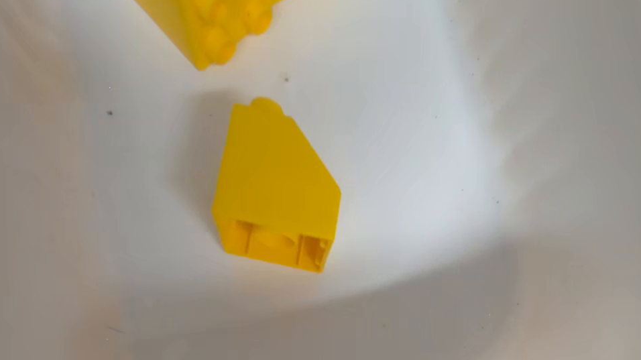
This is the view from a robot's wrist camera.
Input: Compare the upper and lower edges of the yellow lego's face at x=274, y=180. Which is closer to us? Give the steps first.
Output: Normal (right, down, forward): x=0.11, y=-0.39, z=-0.91
Result: Lower.
